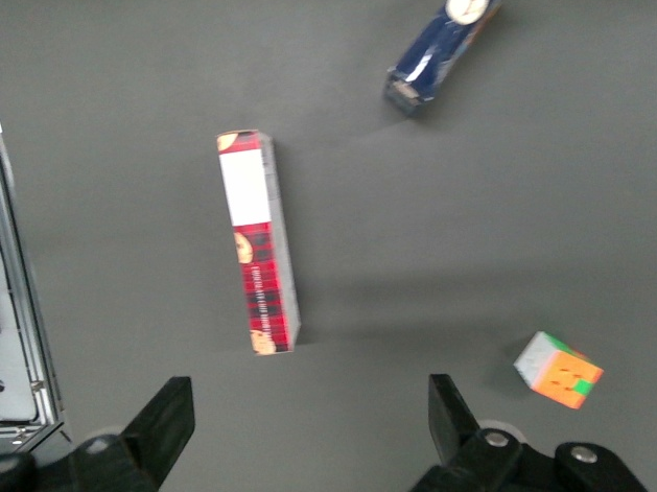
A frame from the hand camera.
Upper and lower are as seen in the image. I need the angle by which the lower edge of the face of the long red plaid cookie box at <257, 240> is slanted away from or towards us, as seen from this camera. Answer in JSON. {"direction": "away", "degrees": 10}
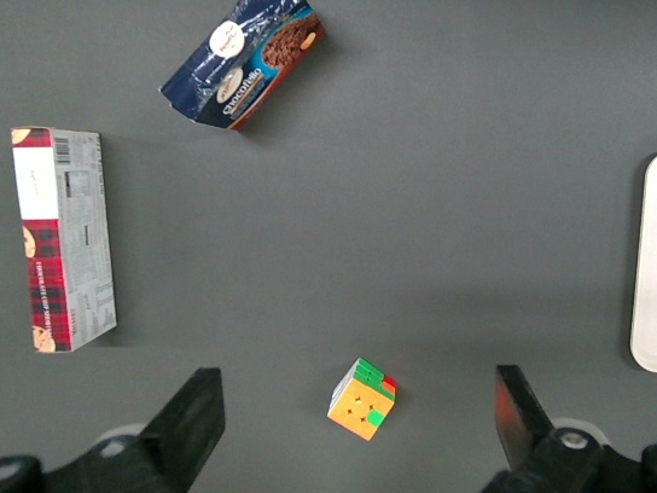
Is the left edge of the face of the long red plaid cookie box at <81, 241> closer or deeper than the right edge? Closer.
